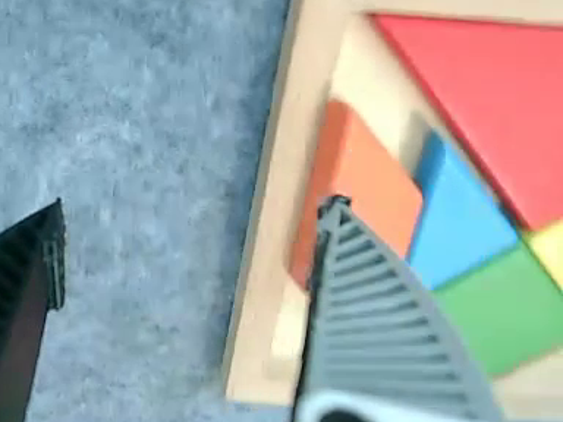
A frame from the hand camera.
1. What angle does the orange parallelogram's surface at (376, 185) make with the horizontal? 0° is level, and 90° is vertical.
10 degrees.
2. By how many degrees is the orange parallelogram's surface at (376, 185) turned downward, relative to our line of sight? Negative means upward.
30
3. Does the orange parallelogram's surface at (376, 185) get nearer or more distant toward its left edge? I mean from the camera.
Nearer.
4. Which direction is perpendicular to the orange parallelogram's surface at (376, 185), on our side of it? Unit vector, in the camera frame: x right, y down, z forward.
(0.37, 0.48, -0.80)
